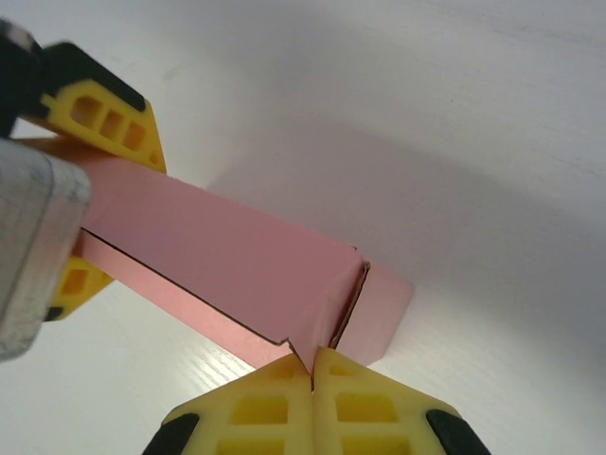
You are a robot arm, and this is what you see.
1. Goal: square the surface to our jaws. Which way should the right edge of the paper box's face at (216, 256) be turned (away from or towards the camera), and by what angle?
turn it away from the camera by 1 deg
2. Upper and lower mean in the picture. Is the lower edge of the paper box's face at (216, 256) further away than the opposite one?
no
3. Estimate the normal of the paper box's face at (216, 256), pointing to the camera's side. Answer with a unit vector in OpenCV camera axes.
x=-0.04, y=-0.72, z=-0.69
